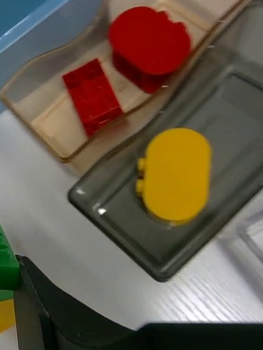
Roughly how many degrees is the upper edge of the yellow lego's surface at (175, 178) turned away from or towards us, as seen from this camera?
13 deg away

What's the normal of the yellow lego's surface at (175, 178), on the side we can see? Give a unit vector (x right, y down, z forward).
[-0.04, -0.24, -0.97]

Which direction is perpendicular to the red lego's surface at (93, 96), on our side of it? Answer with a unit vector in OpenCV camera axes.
[0.00, -0.26, -0.96]

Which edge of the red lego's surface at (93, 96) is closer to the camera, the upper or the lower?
lower

